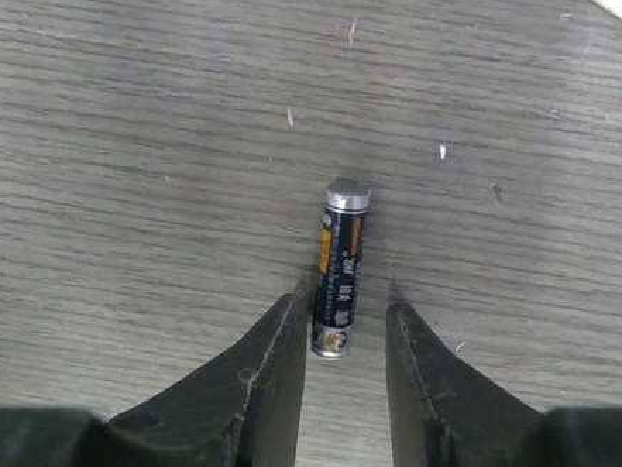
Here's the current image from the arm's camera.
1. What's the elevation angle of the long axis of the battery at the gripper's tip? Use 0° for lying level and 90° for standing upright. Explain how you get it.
Ends: upper <350, 179>; lower <328, 358>
Axis, lower to upper (right, down, forward): x=0.10, y=-0.93, z=-0.35
Up: x=-0.15, y=0.35, z=-0.92
Result: 1°
